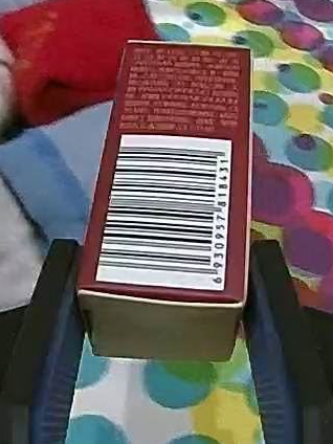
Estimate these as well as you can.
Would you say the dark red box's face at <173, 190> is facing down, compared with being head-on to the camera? no
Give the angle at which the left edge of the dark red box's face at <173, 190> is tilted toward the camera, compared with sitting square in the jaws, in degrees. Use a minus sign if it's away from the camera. 0
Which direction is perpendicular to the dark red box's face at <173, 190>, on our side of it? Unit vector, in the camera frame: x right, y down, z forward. [0.00, -0.50, -0.86]
